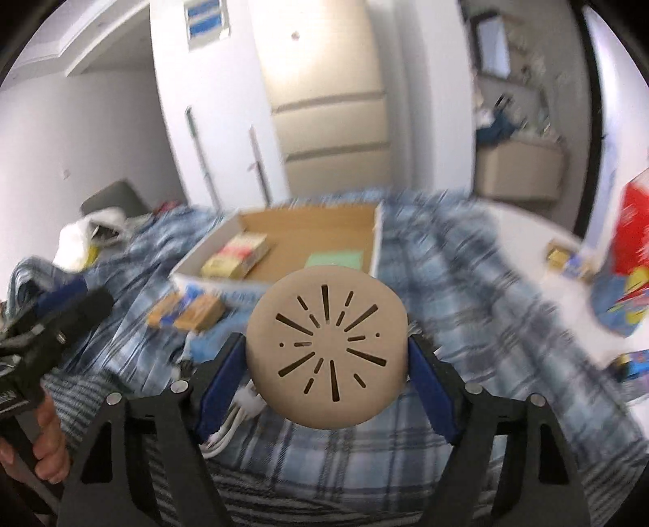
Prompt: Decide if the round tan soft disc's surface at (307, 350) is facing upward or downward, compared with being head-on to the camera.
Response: Up

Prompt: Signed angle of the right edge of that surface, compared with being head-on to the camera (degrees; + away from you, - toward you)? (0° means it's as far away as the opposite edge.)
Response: -6

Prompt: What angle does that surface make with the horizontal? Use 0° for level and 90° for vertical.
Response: 25°

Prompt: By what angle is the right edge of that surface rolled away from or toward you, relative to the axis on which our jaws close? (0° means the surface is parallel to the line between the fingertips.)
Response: 2° toward

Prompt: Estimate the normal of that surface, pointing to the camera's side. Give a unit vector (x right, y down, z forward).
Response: (-0.03, -0.50, -0.87)

